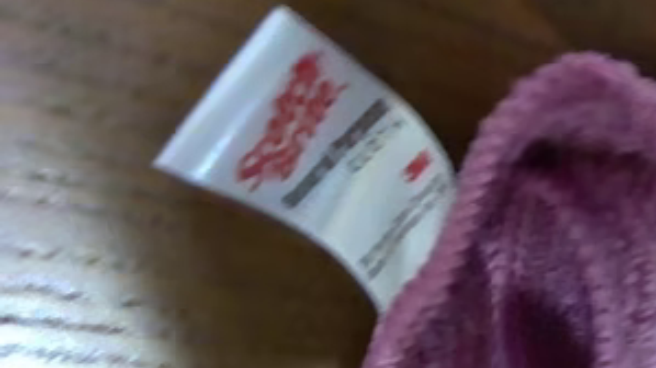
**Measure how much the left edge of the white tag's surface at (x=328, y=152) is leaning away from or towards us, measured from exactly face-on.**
7° towards us

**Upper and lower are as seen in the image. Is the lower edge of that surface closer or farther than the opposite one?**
farther

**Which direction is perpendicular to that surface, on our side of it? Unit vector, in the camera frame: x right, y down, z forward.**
[0.12, 0.32, -0.94]

